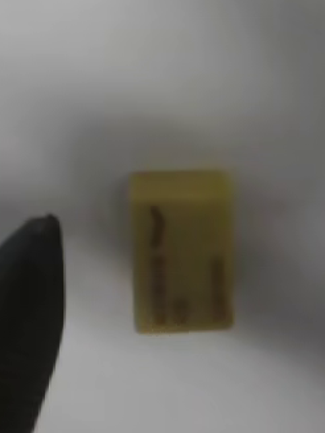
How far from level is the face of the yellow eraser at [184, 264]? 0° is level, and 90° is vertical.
4°
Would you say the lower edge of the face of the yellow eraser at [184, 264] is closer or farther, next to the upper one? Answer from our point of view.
Farther
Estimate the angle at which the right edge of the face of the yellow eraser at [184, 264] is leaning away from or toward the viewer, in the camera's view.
Away by 2°
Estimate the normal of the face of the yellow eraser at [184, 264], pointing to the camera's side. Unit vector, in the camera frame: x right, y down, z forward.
x=0.01, y=0.40, z=-0.92
